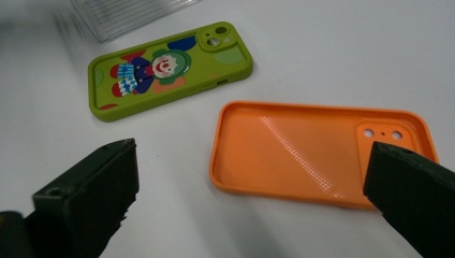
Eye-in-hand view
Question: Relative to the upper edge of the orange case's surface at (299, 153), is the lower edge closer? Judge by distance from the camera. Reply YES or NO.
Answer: YES

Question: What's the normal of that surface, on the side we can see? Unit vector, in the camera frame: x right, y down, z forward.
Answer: (-0.08, -0.48, -0.87)

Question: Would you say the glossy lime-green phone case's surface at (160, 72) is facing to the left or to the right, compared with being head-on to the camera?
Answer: Left

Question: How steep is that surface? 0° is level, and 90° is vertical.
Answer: 0°

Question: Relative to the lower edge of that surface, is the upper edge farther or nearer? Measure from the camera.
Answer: Farther

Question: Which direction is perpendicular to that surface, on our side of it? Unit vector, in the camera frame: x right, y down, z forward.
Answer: (-0.08, -0.49, -0.87)

